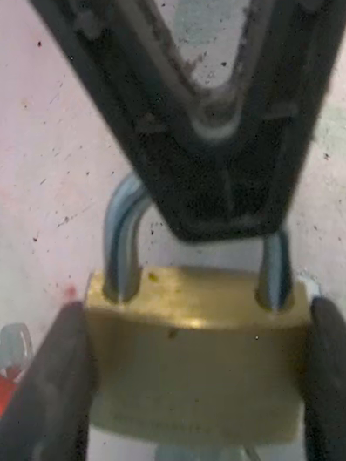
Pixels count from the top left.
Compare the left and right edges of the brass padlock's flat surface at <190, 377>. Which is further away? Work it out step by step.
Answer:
Normal (right, down, forward): x=-0.14, y=0.48, z=-0.87
Result: left
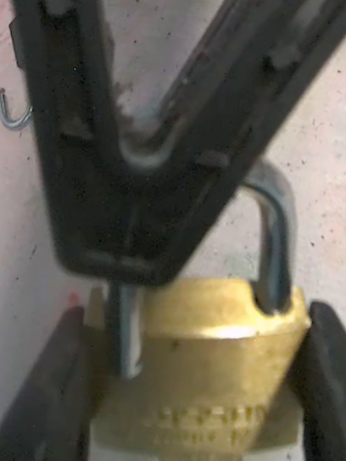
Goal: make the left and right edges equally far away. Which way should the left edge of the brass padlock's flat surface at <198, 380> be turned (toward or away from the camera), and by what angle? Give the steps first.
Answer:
Normal (right, down, forward): x=-0.06, y=0.41, z=-0.91
Result: turn it toward the camera by 1 degree
